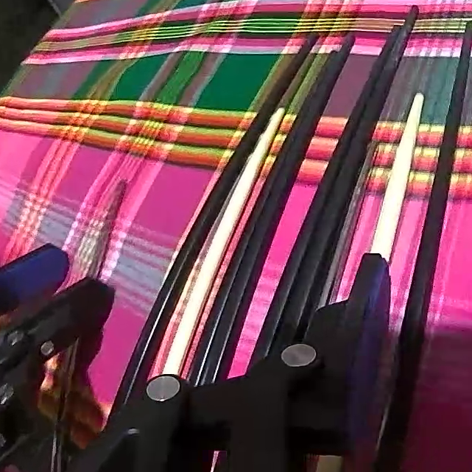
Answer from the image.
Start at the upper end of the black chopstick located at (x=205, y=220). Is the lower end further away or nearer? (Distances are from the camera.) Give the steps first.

Ends: lower (x=121, y=415); upper (x=315, y=34)
Axis, upper to lower (right, down, forward): (-0.44, 0.87, -0.21)
Result: Nearer.

